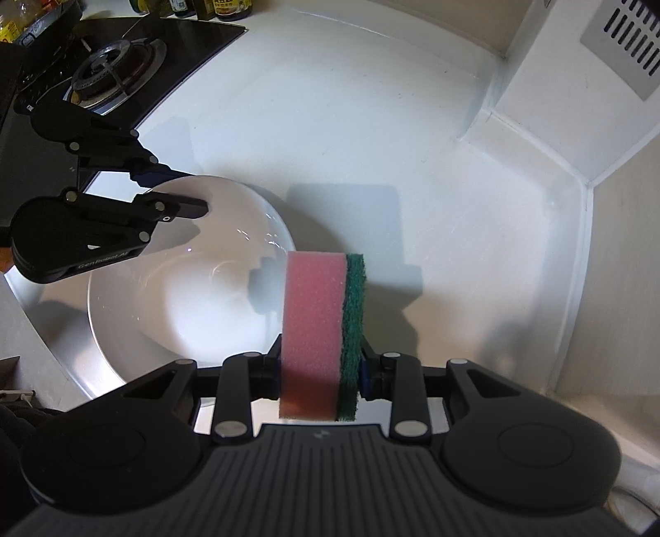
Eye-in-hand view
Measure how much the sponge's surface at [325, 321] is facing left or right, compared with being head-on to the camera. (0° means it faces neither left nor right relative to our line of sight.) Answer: 0 deg
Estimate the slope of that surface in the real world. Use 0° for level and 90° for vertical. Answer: 6 deg
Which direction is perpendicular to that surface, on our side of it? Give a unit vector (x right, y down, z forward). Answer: x=0.01, y=-0.18, z=-0.98
